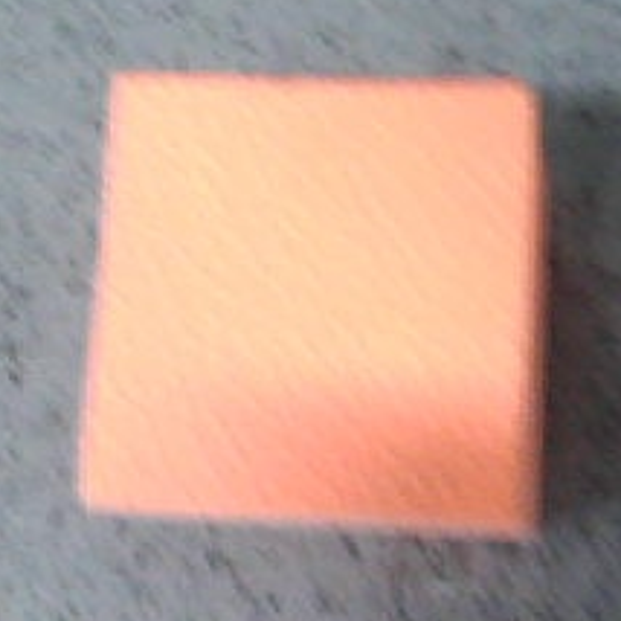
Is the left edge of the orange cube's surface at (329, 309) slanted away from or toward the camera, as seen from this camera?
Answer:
Away
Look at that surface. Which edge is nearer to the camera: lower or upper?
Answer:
Lower
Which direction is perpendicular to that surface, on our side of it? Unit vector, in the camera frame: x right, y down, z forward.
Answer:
[-0.17, -0.17, -0.97]
